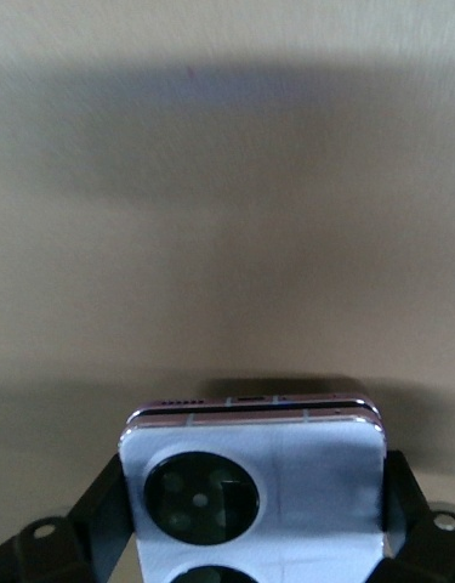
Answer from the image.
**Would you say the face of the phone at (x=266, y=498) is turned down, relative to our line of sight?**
Yes.

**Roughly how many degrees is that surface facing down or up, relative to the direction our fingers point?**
Down by 9 degrees.

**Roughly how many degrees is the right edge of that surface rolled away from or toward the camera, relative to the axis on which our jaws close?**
Away by 3 degrees.

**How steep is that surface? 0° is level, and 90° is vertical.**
12 degrees.

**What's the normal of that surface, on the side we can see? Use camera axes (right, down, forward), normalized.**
x=-0.07, y=0.26, z=-0.96

